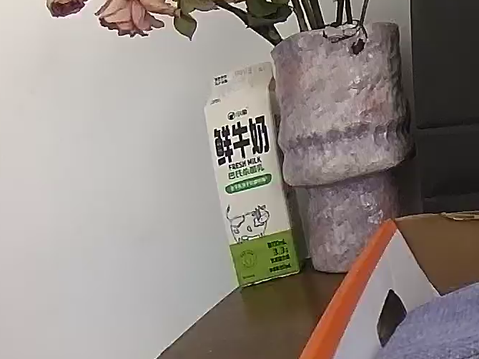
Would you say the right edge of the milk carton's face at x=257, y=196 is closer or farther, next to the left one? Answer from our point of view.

closer

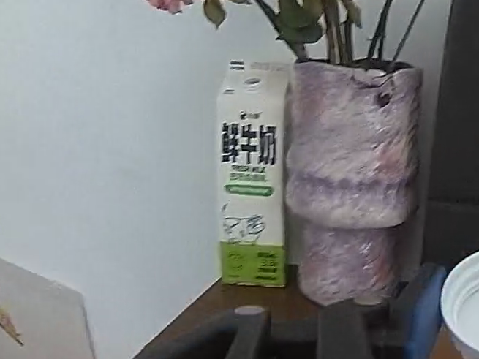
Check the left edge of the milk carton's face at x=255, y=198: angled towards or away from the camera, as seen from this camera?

away

